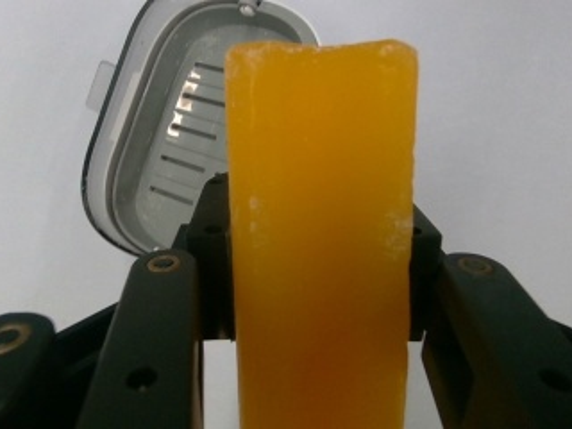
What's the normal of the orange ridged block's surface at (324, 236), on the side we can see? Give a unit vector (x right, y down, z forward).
(0.07, 0.16, -0.99)
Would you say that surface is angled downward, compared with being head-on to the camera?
Yes
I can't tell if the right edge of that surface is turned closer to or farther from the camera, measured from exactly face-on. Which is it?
Farther
